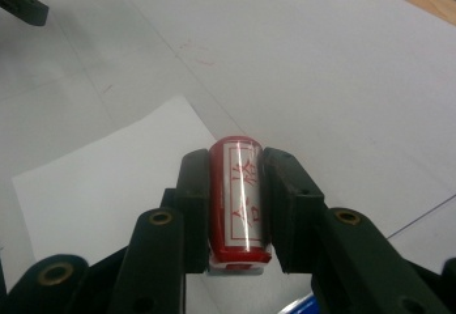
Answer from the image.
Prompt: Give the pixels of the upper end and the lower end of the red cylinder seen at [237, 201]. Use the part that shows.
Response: [234, 137] and [241, 270]

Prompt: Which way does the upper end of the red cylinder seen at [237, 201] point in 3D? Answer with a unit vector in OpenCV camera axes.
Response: [-0.03, -0.90, 0.44]

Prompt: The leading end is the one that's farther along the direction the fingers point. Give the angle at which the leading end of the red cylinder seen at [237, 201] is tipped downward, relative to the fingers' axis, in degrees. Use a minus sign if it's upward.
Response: -46

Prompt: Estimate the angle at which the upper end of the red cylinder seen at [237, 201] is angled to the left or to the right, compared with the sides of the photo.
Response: Left by 3 deg.

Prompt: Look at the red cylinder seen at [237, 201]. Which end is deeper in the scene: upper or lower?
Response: Upper.

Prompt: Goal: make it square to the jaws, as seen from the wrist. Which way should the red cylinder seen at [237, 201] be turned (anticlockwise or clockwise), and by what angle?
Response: Turn it clockwise by 1 deg.

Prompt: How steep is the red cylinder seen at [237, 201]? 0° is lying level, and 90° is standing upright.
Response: 8 deg.

